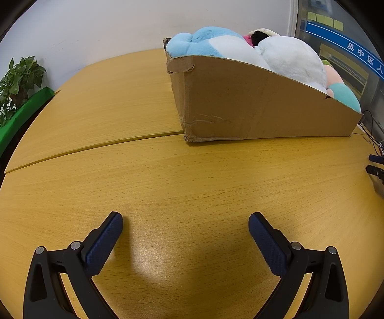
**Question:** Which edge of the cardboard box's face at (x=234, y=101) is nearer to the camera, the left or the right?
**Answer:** the left edge

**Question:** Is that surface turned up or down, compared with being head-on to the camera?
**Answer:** down

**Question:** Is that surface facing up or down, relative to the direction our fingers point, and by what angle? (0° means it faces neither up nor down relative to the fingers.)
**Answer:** down by 43 degrees

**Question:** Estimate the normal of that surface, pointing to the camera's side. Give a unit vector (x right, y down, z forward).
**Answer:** [0.13, 0.81, -0.57]

